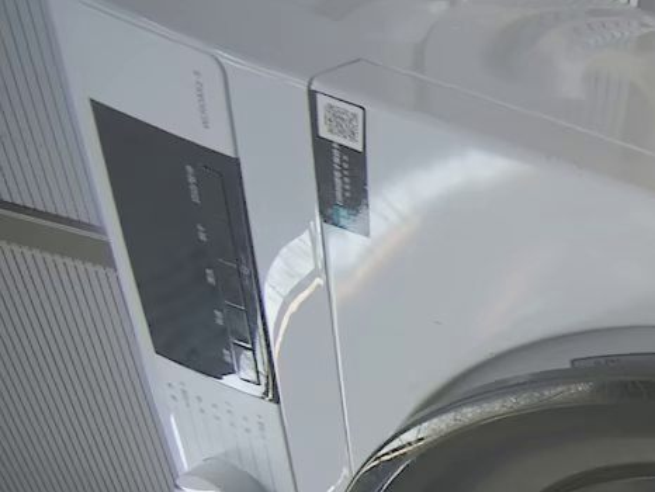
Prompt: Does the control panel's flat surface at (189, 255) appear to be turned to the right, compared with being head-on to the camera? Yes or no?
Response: no

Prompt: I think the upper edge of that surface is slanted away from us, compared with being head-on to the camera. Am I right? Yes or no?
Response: no

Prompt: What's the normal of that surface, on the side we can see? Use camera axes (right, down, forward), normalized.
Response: [-0.60, 0.37, -0.71]

